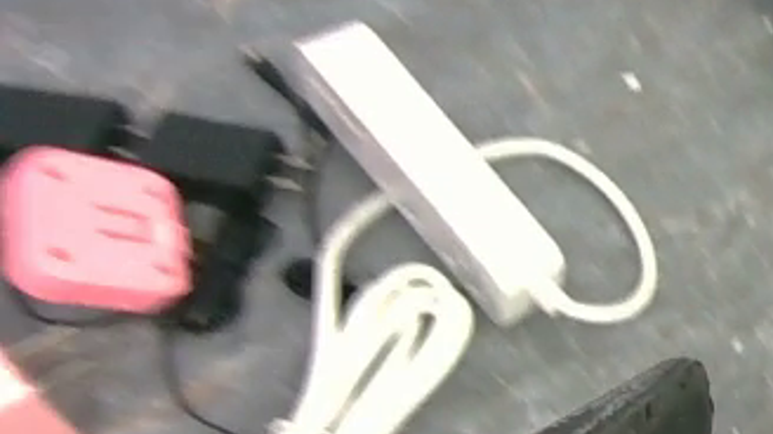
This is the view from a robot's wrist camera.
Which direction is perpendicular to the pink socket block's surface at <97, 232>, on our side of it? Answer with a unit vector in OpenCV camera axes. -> (0.53, -0.52, -0.68)
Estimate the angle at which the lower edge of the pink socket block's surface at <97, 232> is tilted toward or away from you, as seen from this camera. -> 34° toward
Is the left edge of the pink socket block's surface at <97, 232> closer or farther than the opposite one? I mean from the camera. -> closer
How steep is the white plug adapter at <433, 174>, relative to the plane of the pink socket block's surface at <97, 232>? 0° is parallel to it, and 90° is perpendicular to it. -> 14°
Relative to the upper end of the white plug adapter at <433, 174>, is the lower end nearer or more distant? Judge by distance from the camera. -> nearer
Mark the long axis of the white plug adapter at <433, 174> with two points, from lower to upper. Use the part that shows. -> <545, 301> and <307, 31>
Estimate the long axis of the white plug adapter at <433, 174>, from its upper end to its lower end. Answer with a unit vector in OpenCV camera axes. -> (0.52, 0.70, -0.49)
